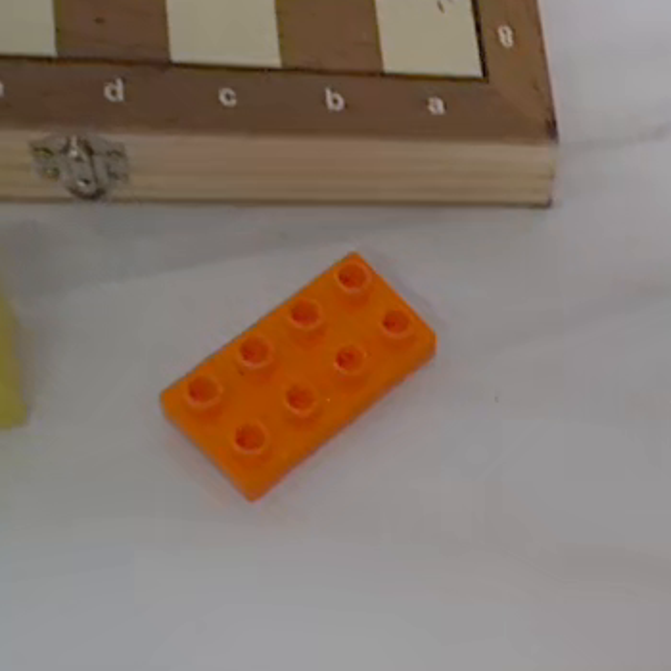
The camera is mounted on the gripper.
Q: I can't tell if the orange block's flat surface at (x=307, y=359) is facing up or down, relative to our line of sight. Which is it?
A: up
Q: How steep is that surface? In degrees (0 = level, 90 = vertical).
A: 3°
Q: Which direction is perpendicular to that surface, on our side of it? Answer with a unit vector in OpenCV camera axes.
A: (0.02, -0.43, -0.90)
